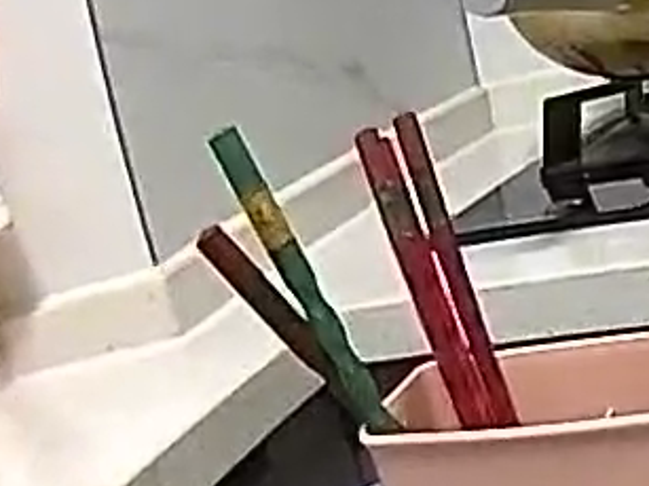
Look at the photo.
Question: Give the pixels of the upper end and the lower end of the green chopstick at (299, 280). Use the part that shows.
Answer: (221, 129) and (382, 430)

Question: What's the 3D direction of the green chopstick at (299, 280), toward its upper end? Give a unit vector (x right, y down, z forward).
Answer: (-0.49, -0.87, -0.07)

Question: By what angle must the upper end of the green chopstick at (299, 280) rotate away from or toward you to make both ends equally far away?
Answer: turn it 5° away from me

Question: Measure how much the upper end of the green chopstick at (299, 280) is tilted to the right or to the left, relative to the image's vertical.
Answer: 28° to the left

